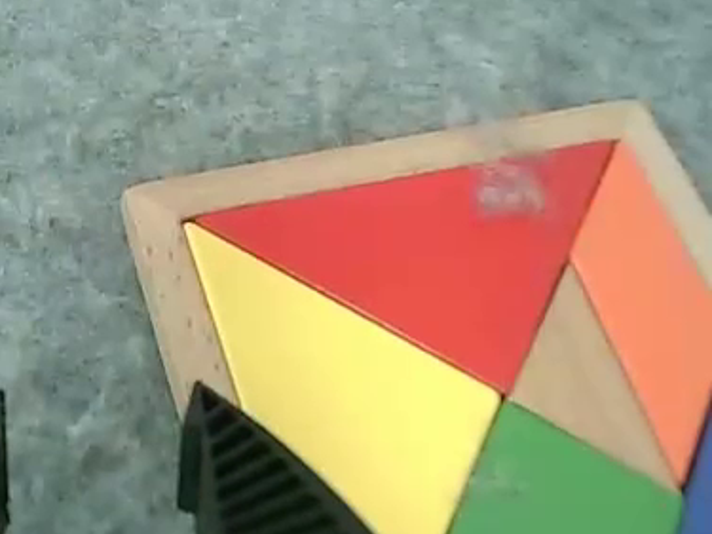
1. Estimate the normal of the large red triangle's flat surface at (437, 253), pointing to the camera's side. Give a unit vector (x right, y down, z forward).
[0.30, -0.42, -0.86]
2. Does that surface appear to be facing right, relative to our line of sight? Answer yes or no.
yes
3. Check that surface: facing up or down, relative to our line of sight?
up
